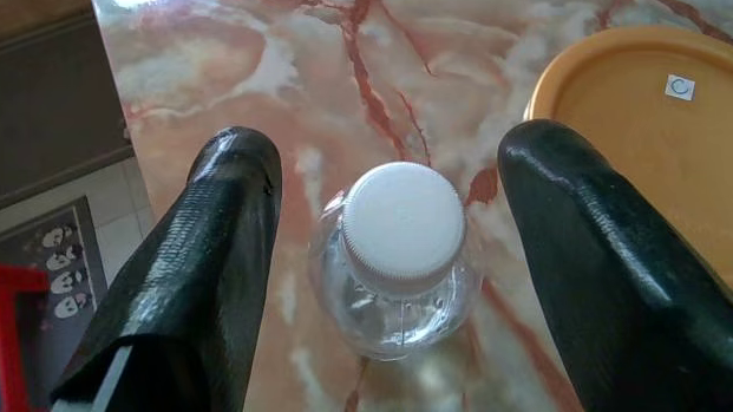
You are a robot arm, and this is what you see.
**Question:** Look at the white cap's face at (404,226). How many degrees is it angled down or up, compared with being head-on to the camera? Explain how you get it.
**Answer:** Normal (right, down, forward): x=-0.07, y=-0.36, z=-0.93
Result: Up by 19°.

